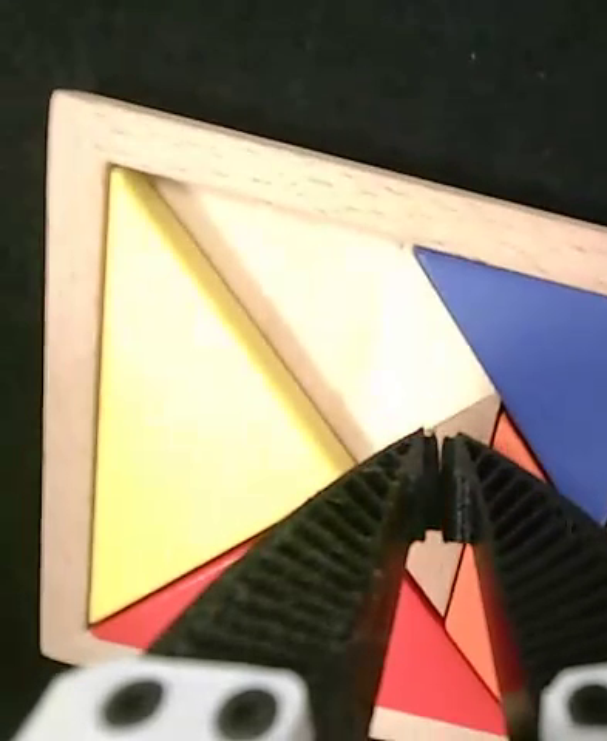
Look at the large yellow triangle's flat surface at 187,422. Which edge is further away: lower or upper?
lower
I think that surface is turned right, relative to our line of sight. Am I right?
no
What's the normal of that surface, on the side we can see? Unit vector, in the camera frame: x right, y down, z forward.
(-0.26, 0.34, -0.90)
